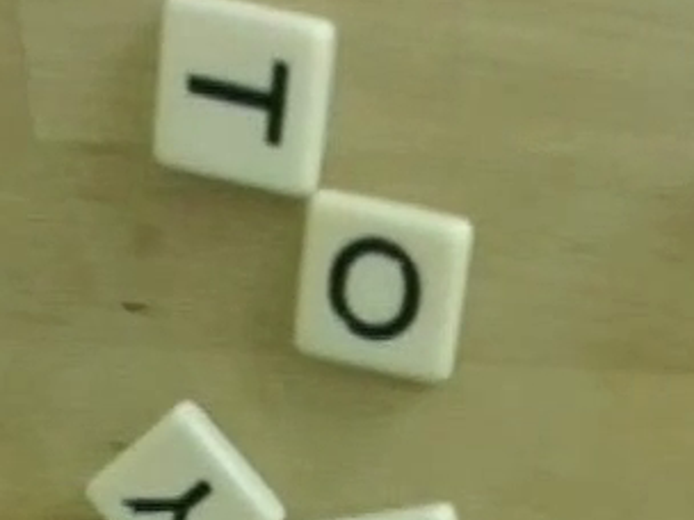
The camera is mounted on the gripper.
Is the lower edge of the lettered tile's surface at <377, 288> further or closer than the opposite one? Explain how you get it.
Normal (right, down, forward): x=-0.27, y=0.17, z=-0.95
Result: Further
